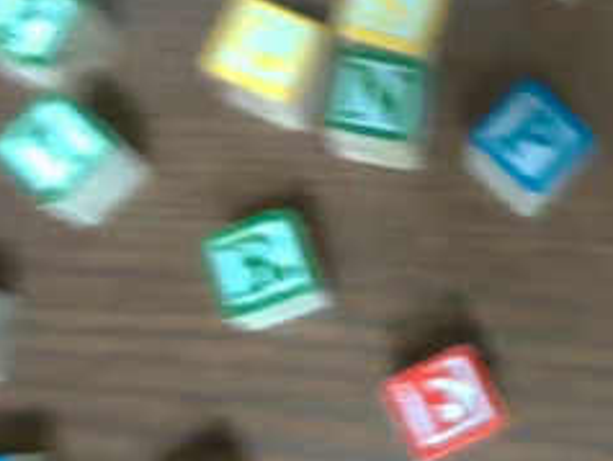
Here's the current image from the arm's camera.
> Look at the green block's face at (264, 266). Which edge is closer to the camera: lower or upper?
the lower edge
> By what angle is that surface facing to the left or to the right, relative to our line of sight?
to the left by 12 degrees
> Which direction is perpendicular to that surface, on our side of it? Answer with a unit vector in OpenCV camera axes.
(-0.16, -0.21, -0.96)
